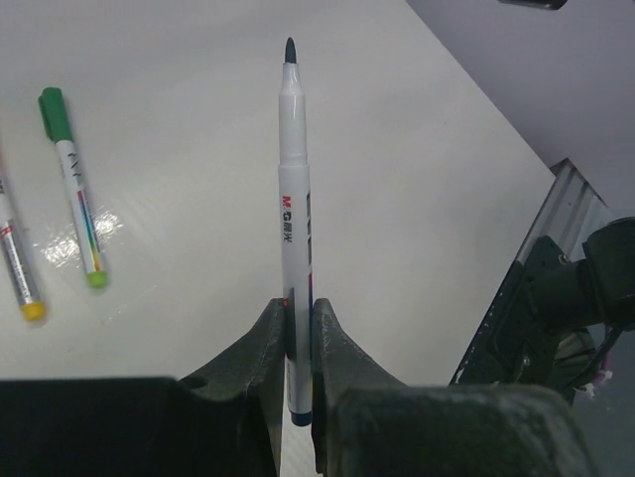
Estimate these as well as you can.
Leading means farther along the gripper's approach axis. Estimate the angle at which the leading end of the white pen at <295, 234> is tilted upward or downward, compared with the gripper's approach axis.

58 degrees up.

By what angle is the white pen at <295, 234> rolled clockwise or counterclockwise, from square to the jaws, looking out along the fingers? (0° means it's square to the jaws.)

1 degree CCW.

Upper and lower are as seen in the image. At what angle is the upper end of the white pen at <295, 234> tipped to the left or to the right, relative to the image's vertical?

1 degree left.

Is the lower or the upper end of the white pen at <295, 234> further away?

Lower.

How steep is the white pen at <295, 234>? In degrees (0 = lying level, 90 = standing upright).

36 degrees.

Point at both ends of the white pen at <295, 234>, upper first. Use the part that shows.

<291, 38> and <299, 426>

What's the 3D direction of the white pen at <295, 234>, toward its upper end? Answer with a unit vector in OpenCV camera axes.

[-0.01, -0.97, -0.26]

